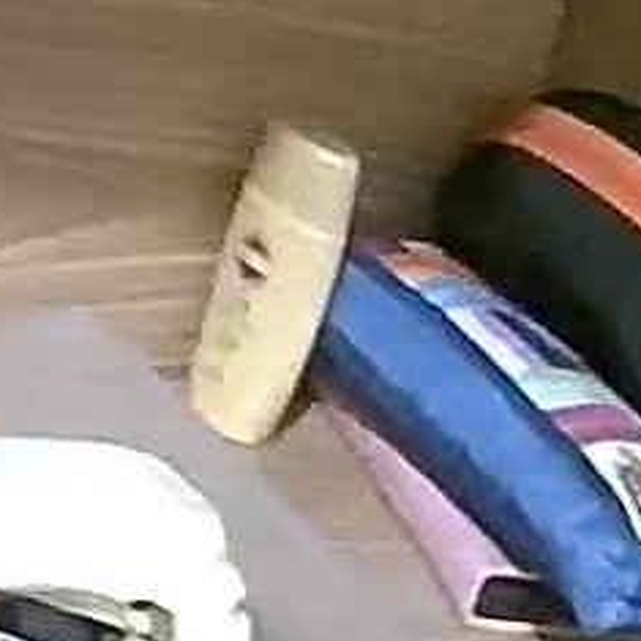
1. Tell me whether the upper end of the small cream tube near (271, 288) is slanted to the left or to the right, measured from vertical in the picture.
Right
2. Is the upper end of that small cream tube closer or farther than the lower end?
Closer
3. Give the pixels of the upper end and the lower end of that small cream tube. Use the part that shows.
(314, 134) and (223, 440)
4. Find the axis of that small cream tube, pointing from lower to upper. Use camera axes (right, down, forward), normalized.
[0.31, -0.89, -0.34]
